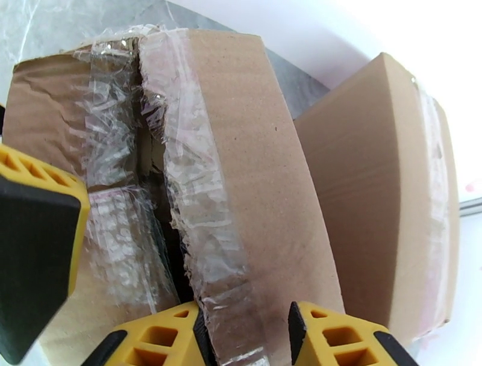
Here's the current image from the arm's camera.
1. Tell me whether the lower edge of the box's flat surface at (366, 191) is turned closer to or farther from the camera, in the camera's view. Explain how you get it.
Normal (right, down, forward): (-0.91, -0.28, -0.31)
Result: closer to the camera
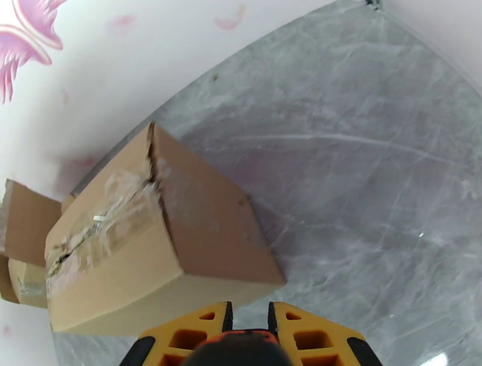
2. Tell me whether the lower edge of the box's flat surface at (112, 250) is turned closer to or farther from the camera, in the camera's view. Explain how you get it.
Normal (right, down, forward): (-0.47, -0.33, -0.82)
Result: closer to the camera
